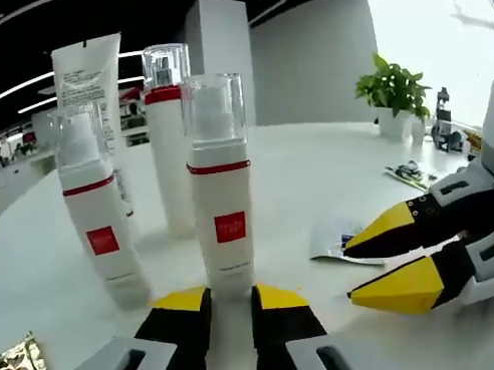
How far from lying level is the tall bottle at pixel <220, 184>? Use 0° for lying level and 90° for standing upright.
85°
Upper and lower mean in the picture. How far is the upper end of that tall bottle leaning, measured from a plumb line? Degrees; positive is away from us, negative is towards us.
5
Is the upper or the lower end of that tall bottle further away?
lower
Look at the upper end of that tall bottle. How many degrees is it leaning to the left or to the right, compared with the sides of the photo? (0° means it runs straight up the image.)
6° left
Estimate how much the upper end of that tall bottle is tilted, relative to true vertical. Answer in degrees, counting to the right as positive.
0
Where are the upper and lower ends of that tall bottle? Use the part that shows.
<209, 74> and <232, 295>
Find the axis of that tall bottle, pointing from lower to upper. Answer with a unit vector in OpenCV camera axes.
x=-0.06, y=-0.96, z=-0.28
